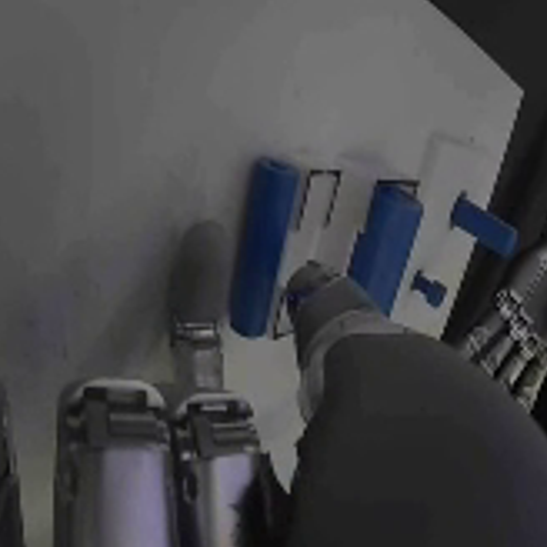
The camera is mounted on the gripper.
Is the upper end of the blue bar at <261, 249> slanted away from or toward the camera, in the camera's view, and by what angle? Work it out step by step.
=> Ends: upper <279, 161>; lower <244, 335>
Axis, lower to upper (right, down, forward): x=0.24, y=-0.90, z=-0.36
Result: 20° toward the camera
